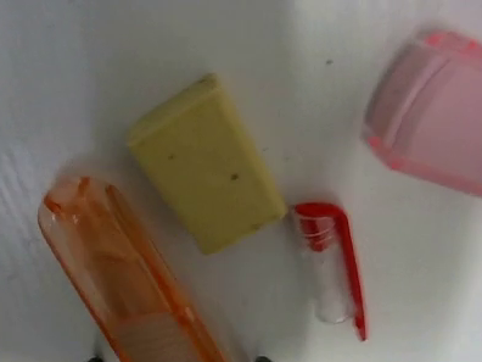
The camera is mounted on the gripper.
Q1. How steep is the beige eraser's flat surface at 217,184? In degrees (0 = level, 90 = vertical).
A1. 4 degrees

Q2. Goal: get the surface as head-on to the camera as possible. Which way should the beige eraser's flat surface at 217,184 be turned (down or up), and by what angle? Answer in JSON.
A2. {"turn": "up", "degrees": 22}

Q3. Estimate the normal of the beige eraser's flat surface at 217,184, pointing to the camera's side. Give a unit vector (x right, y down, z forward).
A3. x=0.17, y=0.36, z=-0.92

